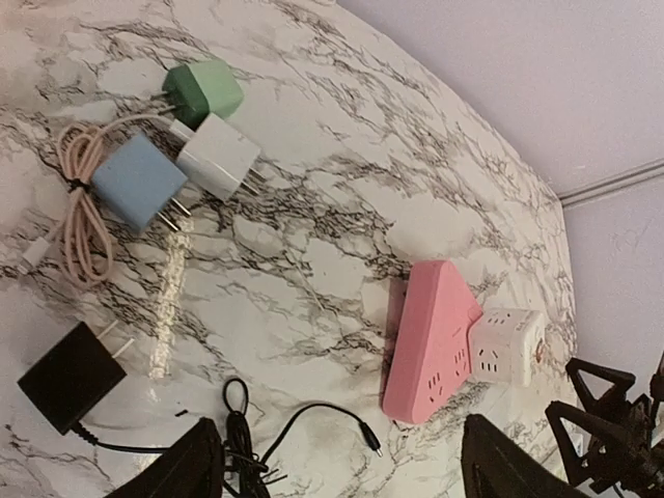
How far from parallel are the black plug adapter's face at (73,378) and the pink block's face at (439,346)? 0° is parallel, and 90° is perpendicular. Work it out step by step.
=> Normal (right, down, forward): (0.57, -0.29, -0.77)
Other normal: (0.64, -0.05, -0.77)
Result: 14°
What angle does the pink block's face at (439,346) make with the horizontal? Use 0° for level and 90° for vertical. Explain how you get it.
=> Normal (right, down, forward): (0.64, -0.05, -0.77)
Up: (0.59, -0.23, -0.78)
Result: 11°
